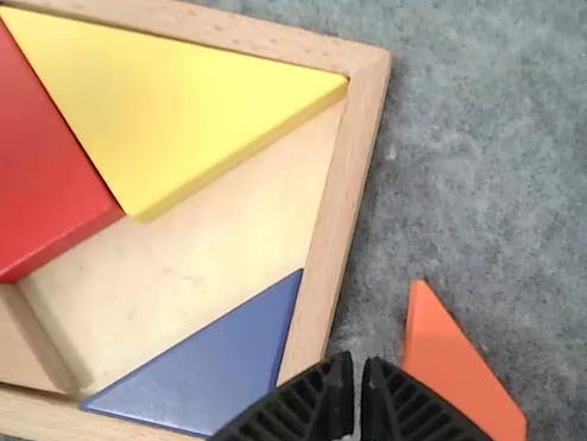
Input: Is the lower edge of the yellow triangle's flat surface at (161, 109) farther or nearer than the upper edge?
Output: nearer
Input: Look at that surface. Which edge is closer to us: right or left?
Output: the right edge
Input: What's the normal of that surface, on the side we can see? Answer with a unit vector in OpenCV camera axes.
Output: [-0.12, -0.16, -0.98]
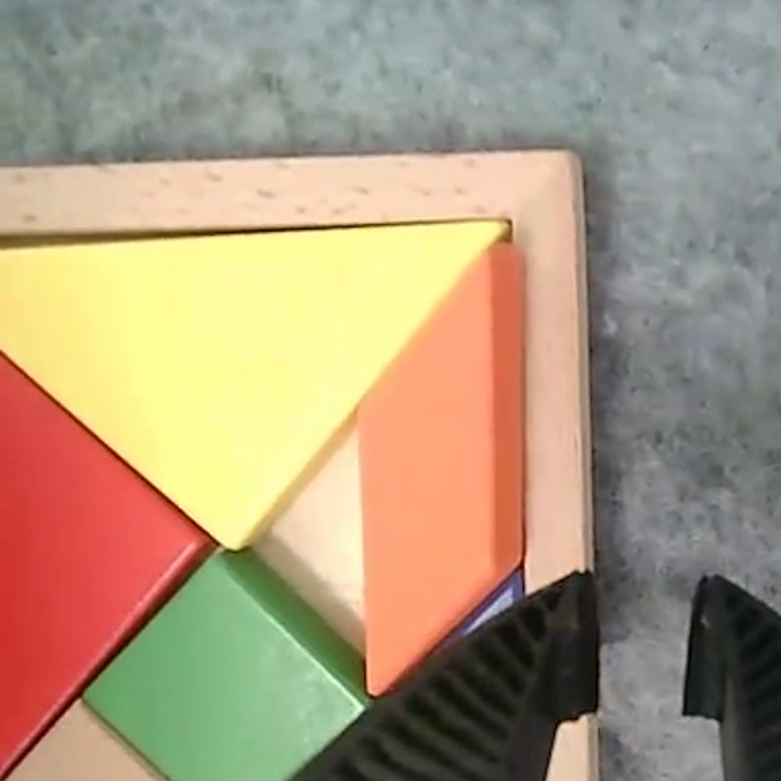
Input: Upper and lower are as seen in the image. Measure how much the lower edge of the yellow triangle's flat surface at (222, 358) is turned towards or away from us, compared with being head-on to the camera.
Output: away from us by 4°
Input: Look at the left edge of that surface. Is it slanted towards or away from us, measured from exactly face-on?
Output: away from us
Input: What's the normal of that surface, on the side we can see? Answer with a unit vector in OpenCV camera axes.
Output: [-0.31, 0.09, -0.95]
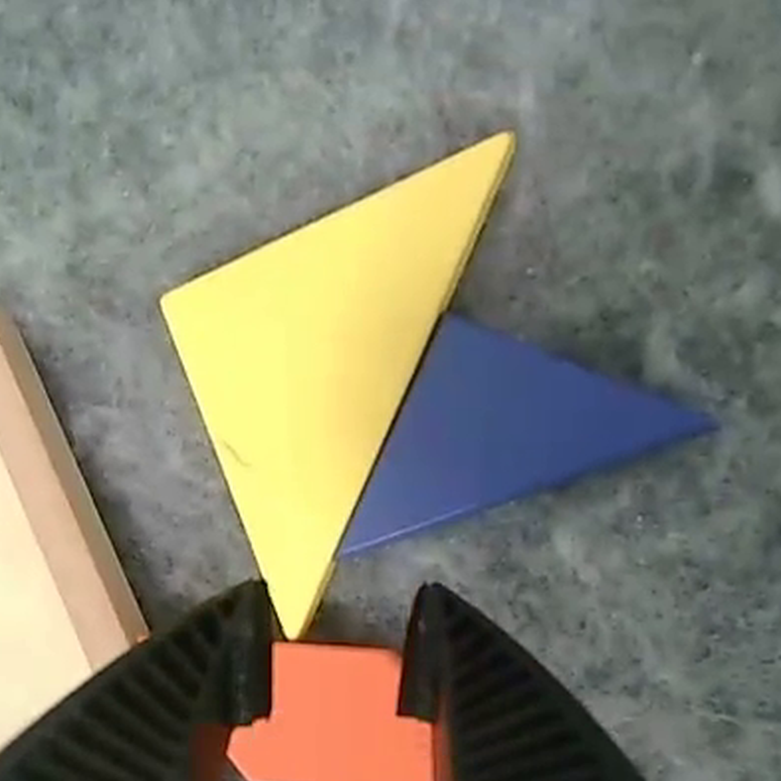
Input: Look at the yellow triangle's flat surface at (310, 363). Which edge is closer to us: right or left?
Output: the right edge
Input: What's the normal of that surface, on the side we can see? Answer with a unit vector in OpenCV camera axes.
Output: [-0.19, -0.03, -0.98]
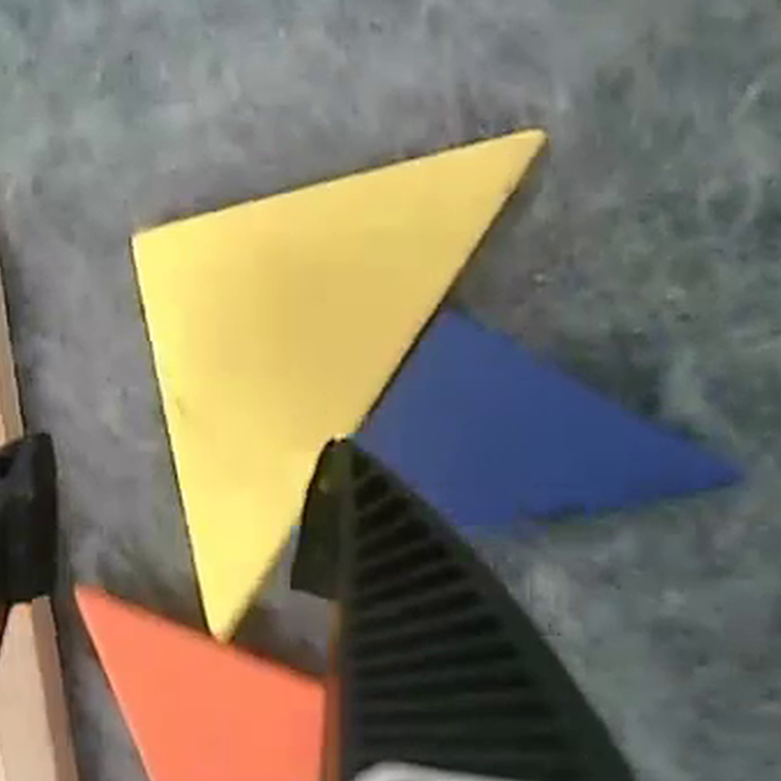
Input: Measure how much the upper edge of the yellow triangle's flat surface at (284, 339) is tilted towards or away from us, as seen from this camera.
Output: away from us by 6°
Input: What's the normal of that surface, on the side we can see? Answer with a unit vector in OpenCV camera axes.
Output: [-0.04, -0.06, -1.00]
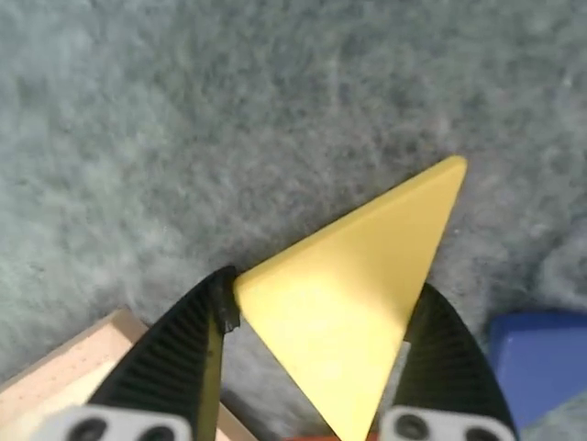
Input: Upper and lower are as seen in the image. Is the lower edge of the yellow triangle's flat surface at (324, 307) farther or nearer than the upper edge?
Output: farther
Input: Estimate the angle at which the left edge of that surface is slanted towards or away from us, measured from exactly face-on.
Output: away from us by 3°
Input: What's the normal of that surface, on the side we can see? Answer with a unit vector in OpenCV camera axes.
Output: [-0.11, 0.41, -0.91]
